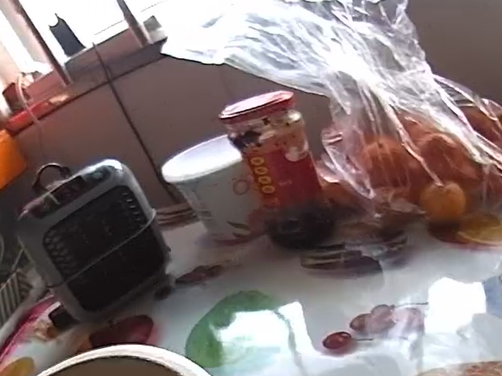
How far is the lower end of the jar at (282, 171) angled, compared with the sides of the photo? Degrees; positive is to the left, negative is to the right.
-18
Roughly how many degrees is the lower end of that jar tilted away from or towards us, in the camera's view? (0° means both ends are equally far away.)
Away from us by 18°
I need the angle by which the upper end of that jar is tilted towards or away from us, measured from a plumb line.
Away from us by 1°
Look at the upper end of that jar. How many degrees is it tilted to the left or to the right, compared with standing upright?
To the right by 3°
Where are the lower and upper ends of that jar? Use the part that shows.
(306, 248) and (256, 95)
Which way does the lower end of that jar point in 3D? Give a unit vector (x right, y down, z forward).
x=0.30, y=0.90, z=0.32
